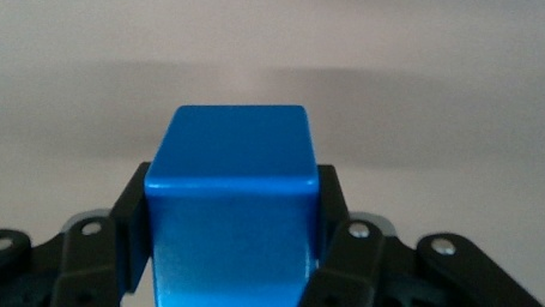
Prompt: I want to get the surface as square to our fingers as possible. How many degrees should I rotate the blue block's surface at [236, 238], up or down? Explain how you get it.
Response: Normal (right, down, forward): [0.10, 0.49, -0.87]
Fingers: [-0.01, -0.38, 0.92]
Result: turn it 7 deg up

